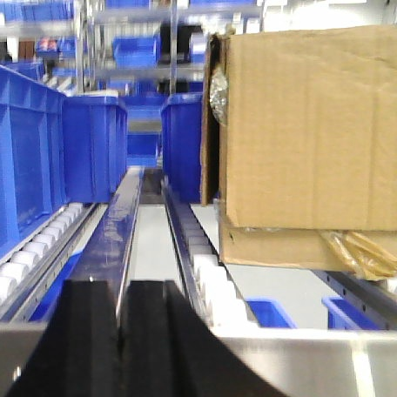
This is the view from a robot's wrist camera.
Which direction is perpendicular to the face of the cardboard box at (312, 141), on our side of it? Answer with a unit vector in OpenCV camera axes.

x=0.01, y=0.11, z=-0.99

